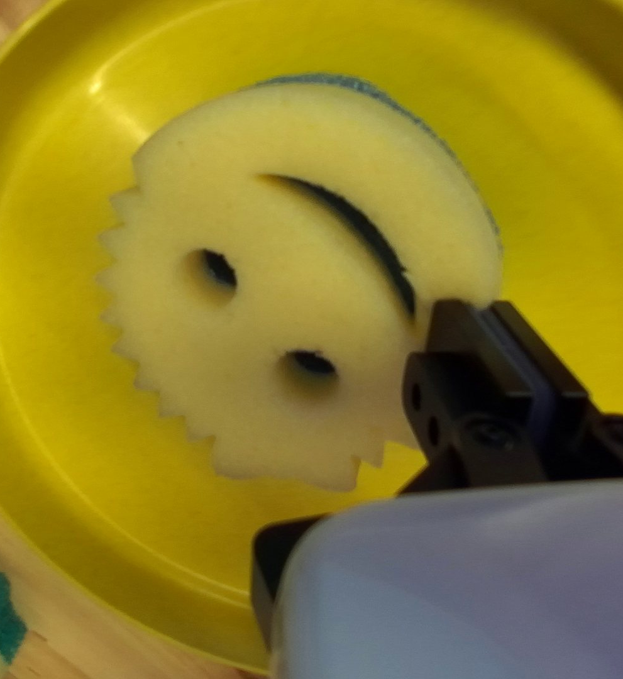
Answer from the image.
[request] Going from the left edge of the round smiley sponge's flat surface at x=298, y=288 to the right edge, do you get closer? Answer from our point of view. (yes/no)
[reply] yes
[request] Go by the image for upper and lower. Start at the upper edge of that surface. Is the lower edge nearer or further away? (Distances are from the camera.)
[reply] further away
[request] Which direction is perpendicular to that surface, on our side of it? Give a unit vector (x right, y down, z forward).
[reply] [-0.22, 0.47, -0.85]
